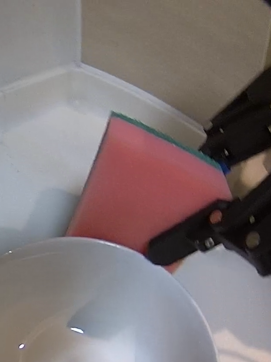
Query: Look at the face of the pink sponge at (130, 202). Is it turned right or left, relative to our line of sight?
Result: Left.
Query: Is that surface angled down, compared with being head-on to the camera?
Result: Yep.
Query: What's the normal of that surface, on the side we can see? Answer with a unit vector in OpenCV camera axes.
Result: (-0.26, 0.45, -0.85)
